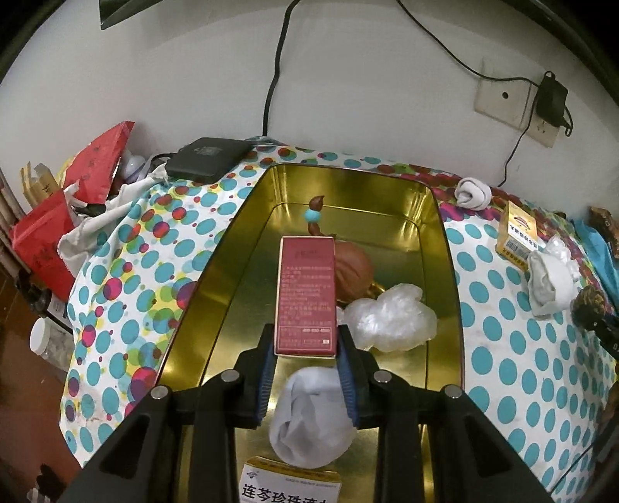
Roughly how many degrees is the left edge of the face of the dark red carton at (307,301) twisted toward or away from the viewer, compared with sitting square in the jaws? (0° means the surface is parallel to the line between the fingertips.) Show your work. Normal (right, down, forward): x=0.01, y=-0.50, z=-0.87
Line between the fingertips: x=1.00, y=0.01, z=0.03
Result: 1° away
